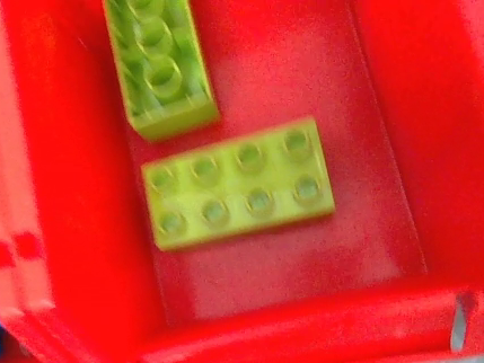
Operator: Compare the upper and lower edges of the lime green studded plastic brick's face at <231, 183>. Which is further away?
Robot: the upper edge
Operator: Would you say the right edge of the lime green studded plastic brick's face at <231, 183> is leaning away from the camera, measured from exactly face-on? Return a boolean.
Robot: false
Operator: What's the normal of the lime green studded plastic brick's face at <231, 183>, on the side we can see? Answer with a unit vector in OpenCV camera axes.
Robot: x=-0.14, y=-0.20, z=-0.97
